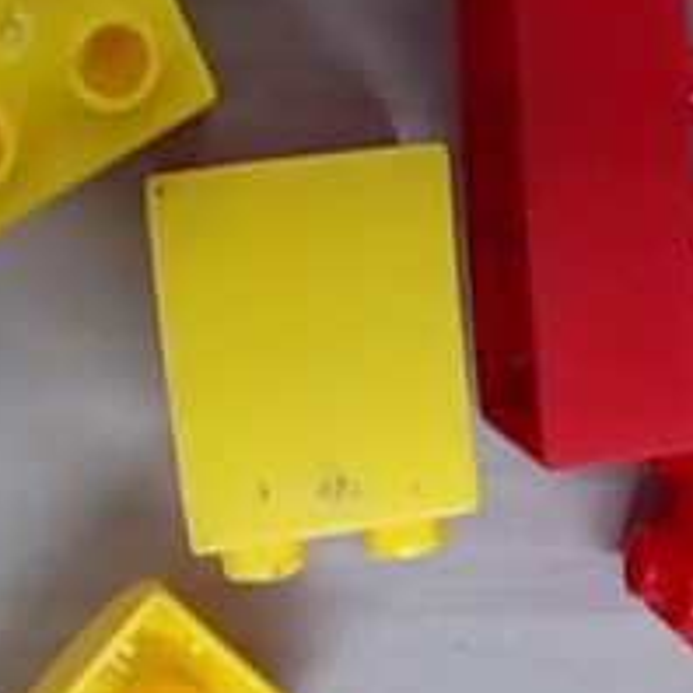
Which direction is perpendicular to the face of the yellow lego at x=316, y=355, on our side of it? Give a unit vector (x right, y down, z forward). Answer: x=0.10, y=0.14, z=-0.98
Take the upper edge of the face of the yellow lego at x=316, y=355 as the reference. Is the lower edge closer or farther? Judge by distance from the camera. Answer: Farther
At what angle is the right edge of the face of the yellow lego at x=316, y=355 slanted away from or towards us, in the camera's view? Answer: Away from us by 5 degrees
